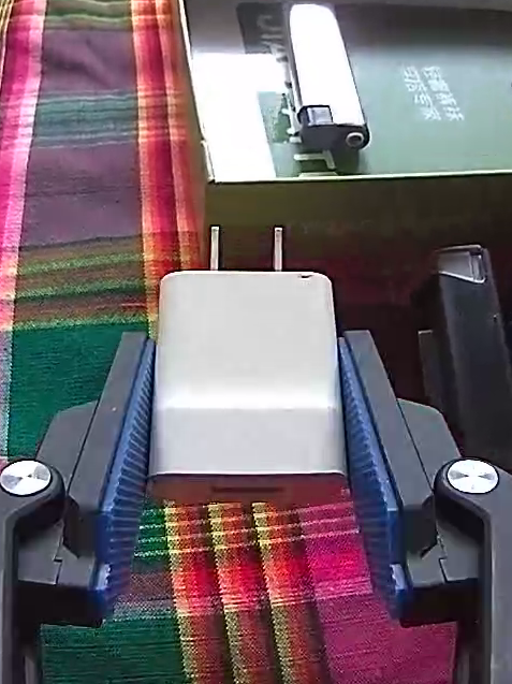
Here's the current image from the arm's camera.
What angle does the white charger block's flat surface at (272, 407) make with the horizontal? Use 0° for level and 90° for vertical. 7°
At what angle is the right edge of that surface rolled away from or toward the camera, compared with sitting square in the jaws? 2° toward
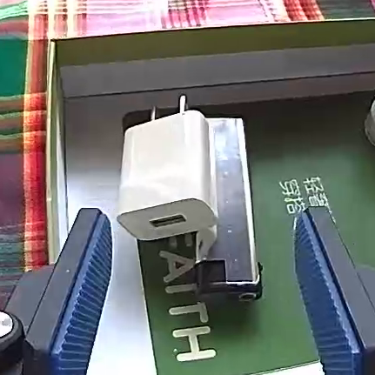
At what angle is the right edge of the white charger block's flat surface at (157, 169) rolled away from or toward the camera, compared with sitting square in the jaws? 21° toward
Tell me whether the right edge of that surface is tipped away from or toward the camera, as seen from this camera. toward
